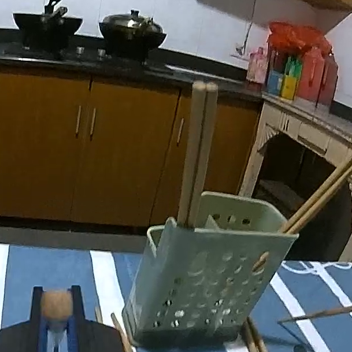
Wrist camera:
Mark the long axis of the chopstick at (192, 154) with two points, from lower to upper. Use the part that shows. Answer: (180, 226) and (200, 81)
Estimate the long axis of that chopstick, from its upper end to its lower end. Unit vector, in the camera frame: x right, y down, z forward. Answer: (-0.08, 0.68, 0.73)
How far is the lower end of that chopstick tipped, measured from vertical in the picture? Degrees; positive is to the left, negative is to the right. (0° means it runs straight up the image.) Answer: 8
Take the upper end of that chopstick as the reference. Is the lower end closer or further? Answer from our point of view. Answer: Further
